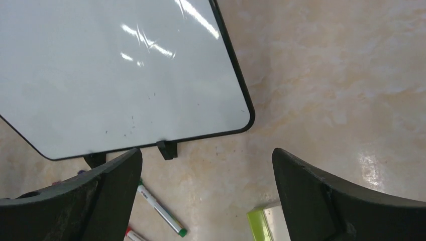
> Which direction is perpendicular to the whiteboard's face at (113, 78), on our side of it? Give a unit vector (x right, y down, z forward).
[-0.24, 0.58, -0.78]
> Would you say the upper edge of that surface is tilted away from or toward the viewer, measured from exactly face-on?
toward
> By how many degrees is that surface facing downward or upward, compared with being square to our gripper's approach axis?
up by 12 degrees
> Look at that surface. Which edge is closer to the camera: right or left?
right
